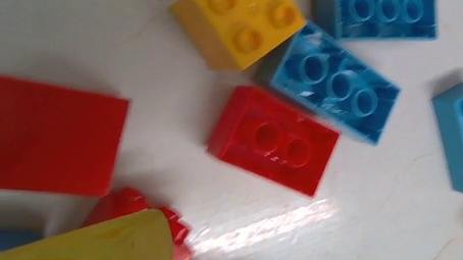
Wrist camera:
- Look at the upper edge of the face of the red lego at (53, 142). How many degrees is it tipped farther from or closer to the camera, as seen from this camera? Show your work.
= Normal (right, down, forward): (0.34, 0.11, -0.93)
Result: closer to the camera by 8 deg
